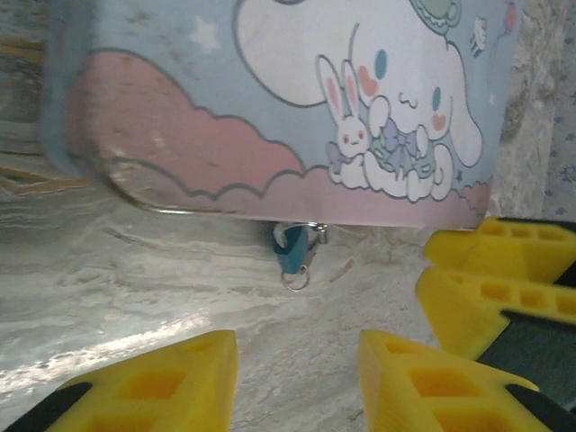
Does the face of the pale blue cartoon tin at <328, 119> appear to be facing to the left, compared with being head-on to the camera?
No
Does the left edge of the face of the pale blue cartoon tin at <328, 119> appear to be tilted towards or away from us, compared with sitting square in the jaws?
Towards
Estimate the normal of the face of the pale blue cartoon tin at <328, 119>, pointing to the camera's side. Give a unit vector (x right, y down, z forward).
x=0.62, y=0.16, z=-0.77
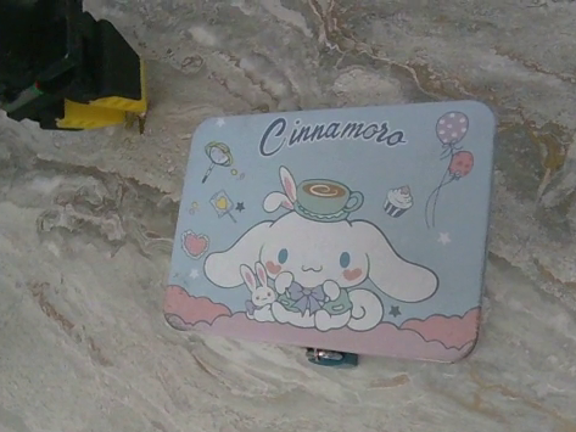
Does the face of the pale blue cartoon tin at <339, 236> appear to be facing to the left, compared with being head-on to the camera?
Yes
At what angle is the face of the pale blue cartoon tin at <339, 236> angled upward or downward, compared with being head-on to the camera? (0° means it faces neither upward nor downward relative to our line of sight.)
Up by 16°
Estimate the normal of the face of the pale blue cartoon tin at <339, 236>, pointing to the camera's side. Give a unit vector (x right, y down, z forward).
x=-0.40, y=-0.29, z=-0.87
